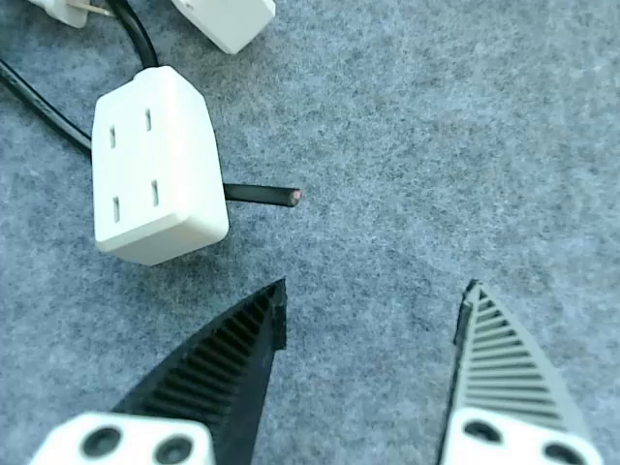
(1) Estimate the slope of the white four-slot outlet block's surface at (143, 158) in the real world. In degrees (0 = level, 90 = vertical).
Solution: 17 degrees.
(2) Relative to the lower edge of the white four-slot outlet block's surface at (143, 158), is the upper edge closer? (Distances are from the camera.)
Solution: No.
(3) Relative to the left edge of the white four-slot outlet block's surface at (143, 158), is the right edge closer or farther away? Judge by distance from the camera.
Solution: Closer.
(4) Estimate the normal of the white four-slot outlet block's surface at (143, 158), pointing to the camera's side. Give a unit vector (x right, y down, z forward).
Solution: x=-0.24, y=-0.19, z=-0.95
